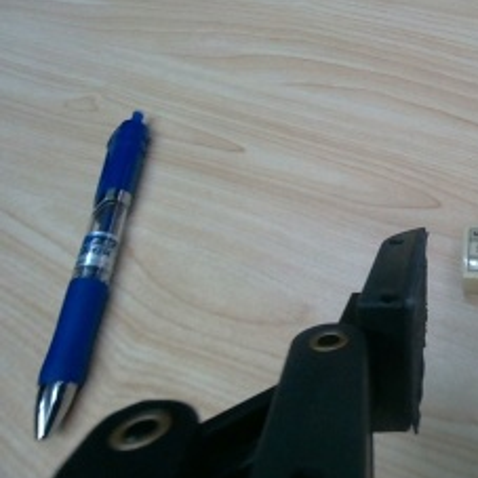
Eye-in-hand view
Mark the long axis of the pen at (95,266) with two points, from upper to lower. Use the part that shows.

(140,112) and (44,439)

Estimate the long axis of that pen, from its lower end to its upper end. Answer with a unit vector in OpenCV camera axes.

[0.07, -0.81, 0.58]

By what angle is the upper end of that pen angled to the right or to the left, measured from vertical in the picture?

right by 16°

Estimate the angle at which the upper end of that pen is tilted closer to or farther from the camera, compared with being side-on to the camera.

farther by 33°

